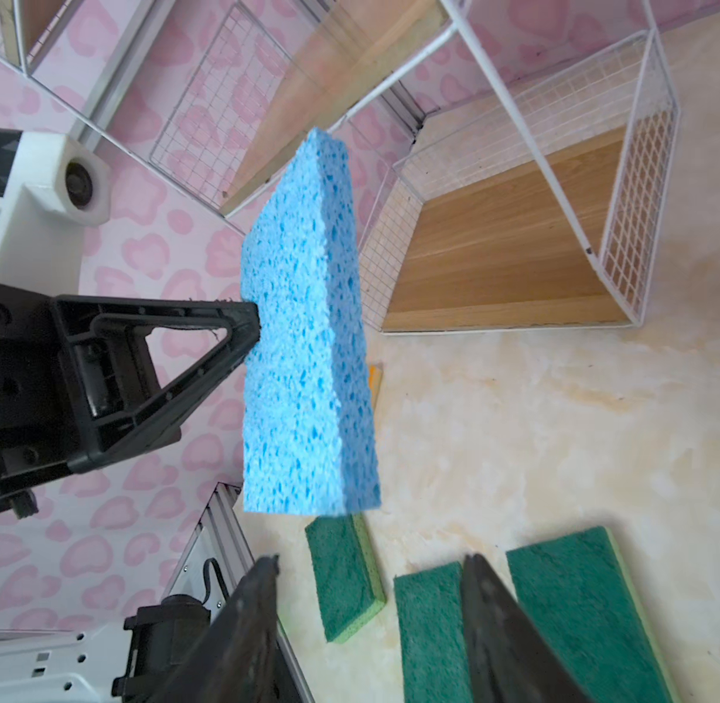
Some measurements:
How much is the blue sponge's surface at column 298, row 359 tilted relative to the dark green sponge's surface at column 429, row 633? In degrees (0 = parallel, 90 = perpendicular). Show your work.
Normal (right, down, forward): (-0.82, -0.09, -0.56)
Other normal: (-0.72, -0.40, -0.57)
Result: 19 deg.

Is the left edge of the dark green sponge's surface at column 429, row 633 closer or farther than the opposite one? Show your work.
Normal (right, down, forward): (-0.72, -0.40, -0.57)
Result: Farther.

